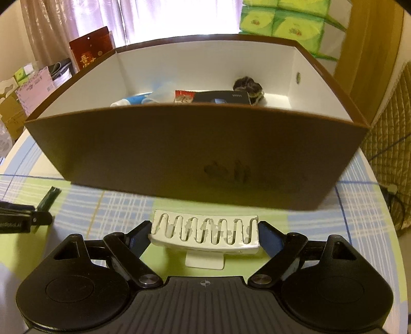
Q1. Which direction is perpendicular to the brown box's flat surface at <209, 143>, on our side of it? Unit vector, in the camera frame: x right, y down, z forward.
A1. x=-0.16, y=0.77, z=-0.62

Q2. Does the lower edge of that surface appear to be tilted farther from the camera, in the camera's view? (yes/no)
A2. Yes.

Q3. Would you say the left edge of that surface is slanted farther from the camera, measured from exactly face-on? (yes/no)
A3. Yes.

